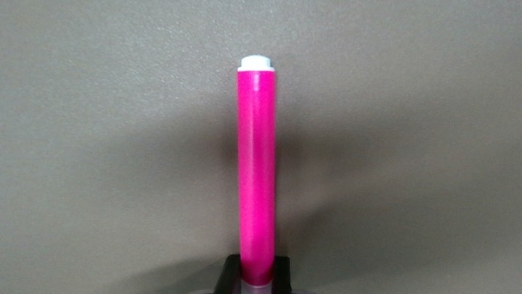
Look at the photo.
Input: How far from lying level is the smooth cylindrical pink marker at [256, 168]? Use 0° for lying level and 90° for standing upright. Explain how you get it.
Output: Ends: lower [258, 285]; upper [254, 55]
Axis, upper to lower (right, down, forward): (0.01, 0.97, 0.23)
Up: (0.02, 0.16, -0.99)
Result: 4 degrees.
